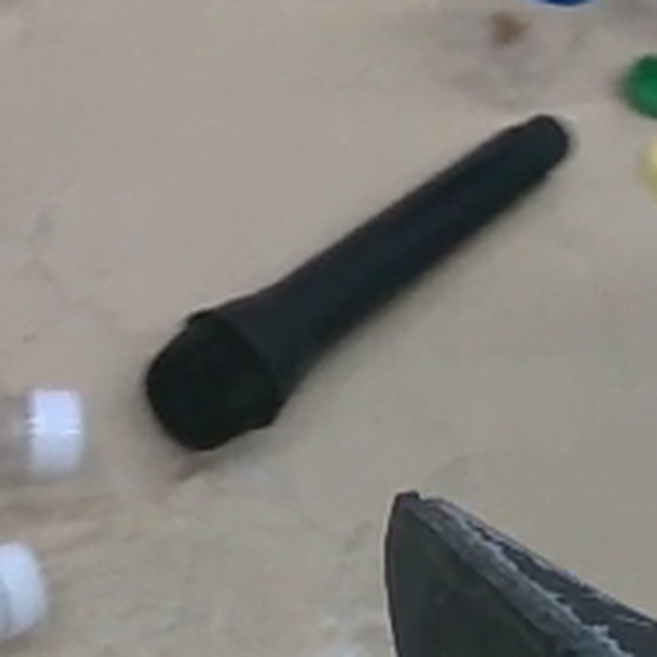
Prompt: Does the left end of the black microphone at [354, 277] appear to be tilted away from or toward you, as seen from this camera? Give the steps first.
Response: Ends: left [155, 417]; right [565, 128]
Axis, right to left (right, down, forward): [-0.63, 0.46, -0.62]
Result: toward me

